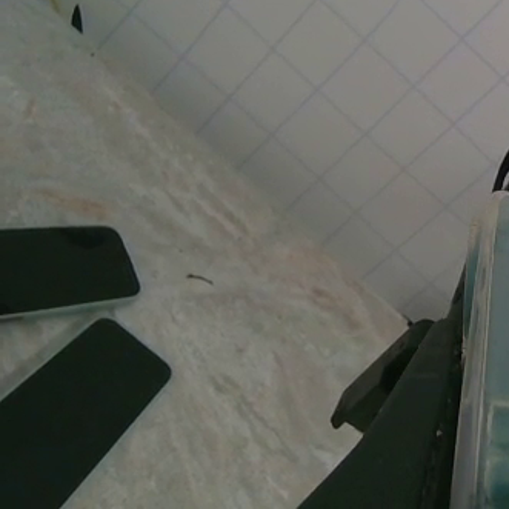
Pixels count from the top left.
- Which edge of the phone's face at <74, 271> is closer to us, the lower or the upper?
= the lower edge
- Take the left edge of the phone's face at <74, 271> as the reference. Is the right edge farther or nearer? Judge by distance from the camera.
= farther
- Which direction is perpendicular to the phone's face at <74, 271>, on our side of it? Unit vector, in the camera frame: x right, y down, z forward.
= (0.53, -0.55, -0.64)
